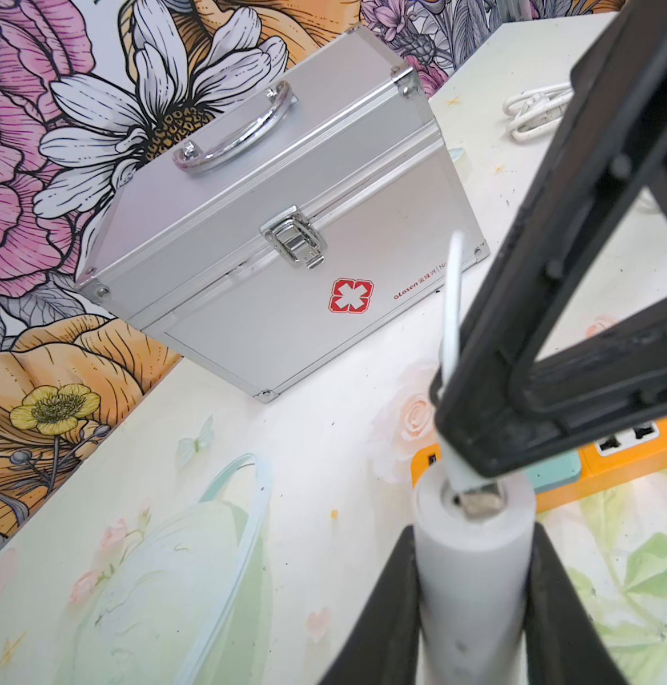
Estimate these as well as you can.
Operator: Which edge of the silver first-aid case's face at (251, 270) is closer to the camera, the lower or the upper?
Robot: Upper.
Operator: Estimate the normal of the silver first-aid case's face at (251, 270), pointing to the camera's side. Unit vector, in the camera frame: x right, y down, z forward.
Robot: x=0.16, y=0.66, z=-0.73
